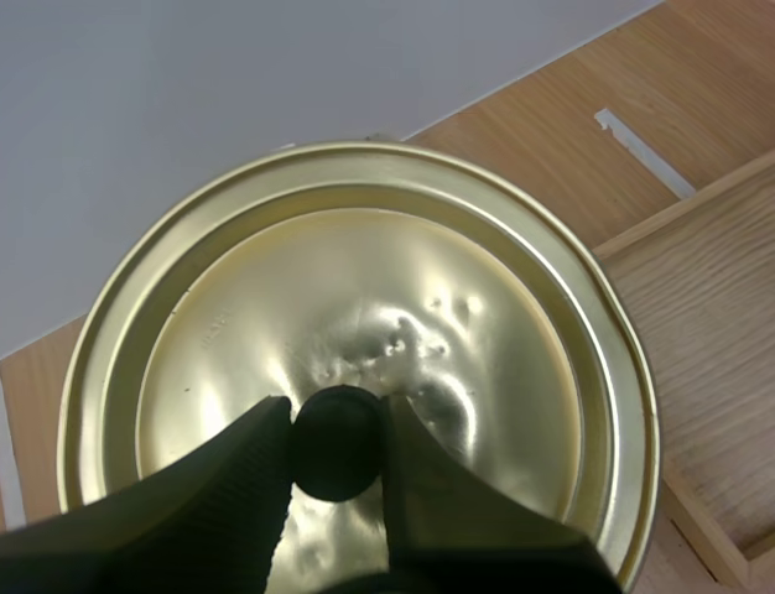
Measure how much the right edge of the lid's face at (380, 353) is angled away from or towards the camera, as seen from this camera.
towards the camera by 5°
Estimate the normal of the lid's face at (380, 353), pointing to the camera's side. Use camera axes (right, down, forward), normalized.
x=-0.07, y=-0.12, z=-0.99
